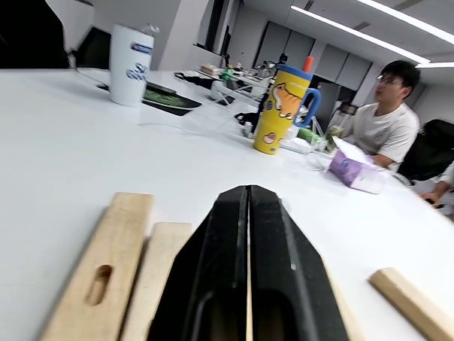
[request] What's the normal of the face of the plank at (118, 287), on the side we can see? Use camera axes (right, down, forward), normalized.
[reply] (0.28, -0.87, -0.41)
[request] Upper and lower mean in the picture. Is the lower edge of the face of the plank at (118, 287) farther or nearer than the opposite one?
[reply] Nearer.
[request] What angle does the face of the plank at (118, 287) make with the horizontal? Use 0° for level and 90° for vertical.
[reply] 1°.
